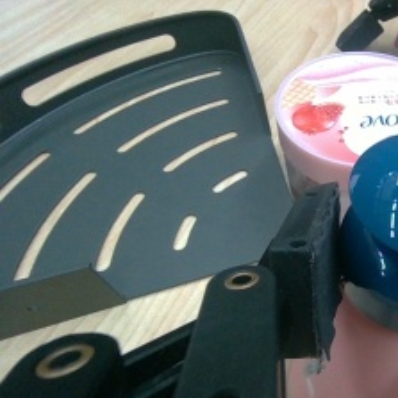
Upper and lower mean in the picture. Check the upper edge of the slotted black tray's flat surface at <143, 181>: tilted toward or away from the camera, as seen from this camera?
Away.
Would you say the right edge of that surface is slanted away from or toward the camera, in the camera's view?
Toward.
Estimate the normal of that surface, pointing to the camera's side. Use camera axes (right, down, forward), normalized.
x=-0.28, y=-0.60, z=-0.75
